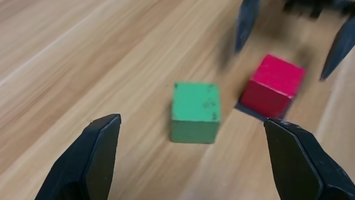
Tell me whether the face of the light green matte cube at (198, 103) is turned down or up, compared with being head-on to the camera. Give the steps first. Normal (right, down, forward): (0.02, -0.59, -0.81)
Result: Up
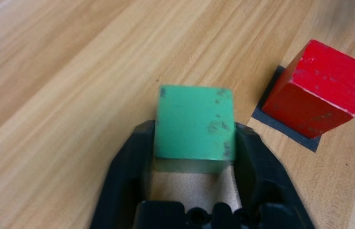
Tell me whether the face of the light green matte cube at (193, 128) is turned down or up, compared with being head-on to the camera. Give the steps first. Normal (right, down, forward): (0.03, -0.38, -0.93)
Result: Up
